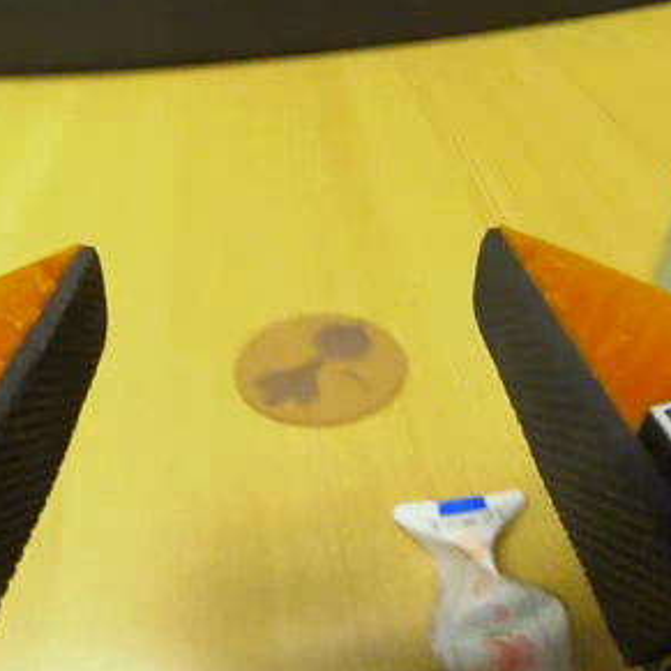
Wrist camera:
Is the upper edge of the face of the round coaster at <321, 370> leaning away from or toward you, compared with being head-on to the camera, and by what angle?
35° away
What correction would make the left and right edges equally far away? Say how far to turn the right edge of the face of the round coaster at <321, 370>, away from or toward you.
turn it 3° away from me
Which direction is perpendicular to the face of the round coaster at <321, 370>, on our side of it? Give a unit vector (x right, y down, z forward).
[-0.03, -0.62, -0.78]
